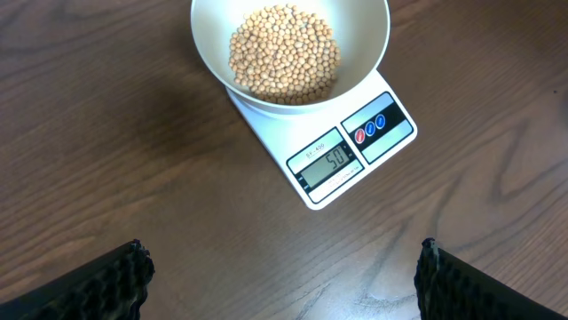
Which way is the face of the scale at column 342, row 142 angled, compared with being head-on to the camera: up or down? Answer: Up.
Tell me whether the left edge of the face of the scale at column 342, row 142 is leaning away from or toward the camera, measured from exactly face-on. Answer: Toward the camera.
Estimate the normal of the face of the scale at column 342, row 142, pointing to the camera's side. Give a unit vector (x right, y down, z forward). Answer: [0.12, -0.10, -0.99]
